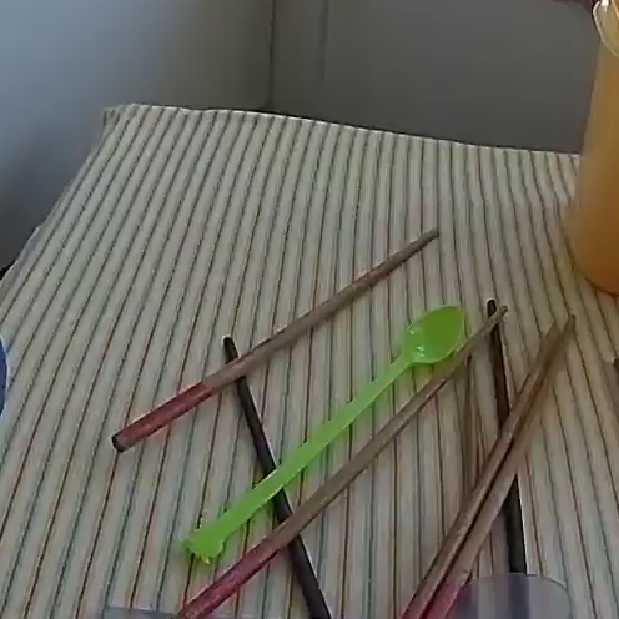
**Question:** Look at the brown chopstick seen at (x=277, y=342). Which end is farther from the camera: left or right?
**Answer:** Right

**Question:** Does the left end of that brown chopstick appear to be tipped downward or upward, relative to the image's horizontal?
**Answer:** Down

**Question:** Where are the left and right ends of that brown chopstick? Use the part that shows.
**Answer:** (x=114, y=446) and (x=438, y=231)

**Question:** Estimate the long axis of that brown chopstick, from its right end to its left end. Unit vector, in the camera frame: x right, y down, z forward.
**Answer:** (-0.66, 0.44, -0.61)

